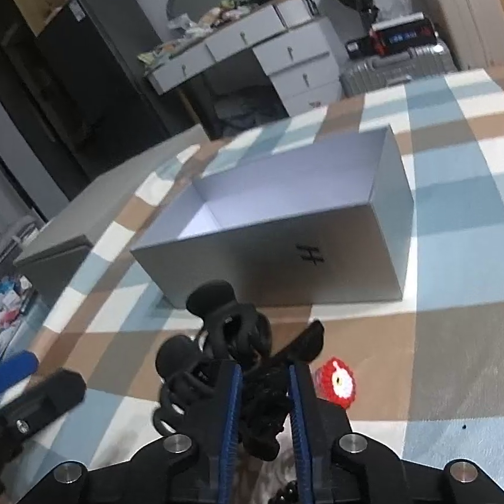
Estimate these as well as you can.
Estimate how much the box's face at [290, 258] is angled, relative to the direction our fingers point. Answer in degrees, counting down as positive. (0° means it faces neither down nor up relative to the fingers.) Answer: 34
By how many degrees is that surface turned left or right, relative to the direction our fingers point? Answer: Left by 25°
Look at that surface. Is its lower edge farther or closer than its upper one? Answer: Farther
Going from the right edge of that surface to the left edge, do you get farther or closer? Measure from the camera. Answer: Farther
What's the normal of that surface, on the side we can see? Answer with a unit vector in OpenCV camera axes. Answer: [-0.39, 0.65, -0.65]
